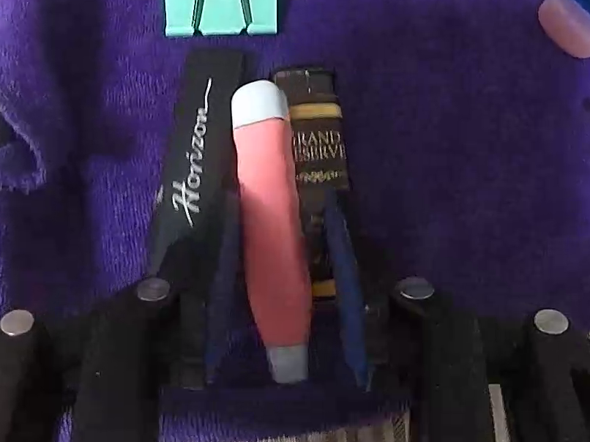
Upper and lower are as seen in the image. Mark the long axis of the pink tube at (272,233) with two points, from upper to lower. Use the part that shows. (254,81) and (292,383)
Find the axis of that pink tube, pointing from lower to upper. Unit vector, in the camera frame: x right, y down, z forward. (-0.13, -0.99, 0.11)
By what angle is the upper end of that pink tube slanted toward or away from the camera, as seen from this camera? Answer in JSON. {"direction": "away", "degrees": 6}
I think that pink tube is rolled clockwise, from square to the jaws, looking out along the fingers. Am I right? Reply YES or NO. NO
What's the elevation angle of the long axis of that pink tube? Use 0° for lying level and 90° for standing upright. 2 degrees
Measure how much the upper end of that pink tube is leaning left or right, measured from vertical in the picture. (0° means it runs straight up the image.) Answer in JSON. {"direction": "left", "degrees": 7}
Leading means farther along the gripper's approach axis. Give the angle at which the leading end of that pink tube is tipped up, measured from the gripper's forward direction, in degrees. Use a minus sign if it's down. 51
